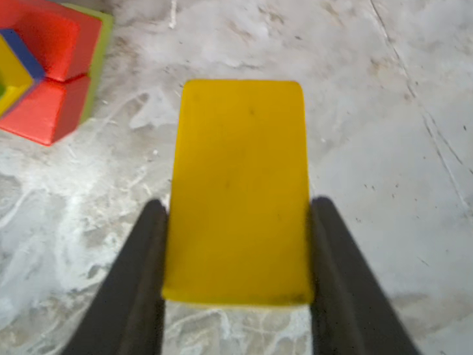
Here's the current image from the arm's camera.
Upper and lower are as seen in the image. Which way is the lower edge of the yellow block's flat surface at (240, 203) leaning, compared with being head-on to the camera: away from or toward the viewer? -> Toward the viewer.
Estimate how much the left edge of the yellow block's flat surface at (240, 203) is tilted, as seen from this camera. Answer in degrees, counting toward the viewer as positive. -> 0
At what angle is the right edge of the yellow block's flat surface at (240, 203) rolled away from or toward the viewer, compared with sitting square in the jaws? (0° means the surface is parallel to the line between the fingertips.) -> 0 degrees.
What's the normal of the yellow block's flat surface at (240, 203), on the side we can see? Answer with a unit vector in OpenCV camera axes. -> (0.00, -0.26, -0.97)
